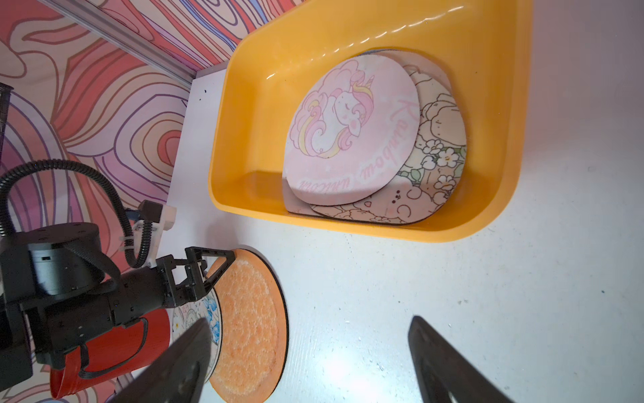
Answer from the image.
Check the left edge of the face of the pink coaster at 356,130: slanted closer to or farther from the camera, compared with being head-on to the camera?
Farther.
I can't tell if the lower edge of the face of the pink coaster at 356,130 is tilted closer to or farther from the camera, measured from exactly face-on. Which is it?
Closer.
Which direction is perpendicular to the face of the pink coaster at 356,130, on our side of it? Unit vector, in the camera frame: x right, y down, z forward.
[-0.50, -0.21, -0.84]
